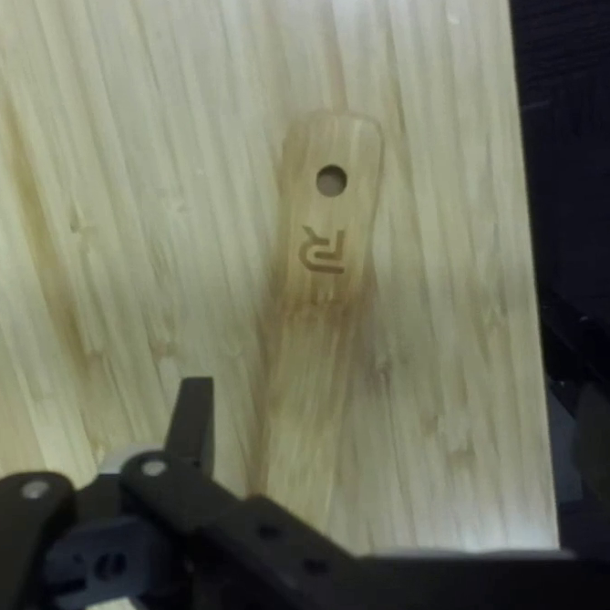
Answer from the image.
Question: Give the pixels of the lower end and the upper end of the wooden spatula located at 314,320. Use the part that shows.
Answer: 294,525 and 335,113

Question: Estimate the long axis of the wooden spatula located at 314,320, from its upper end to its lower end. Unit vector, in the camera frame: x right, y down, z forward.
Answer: x=-0.09, y=0.97, z=0.25

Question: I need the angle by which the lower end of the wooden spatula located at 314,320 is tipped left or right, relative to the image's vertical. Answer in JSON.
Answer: {"direction": "left", "degrees": 6}

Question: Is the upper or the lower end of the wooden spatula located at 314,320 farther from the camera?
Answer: lower

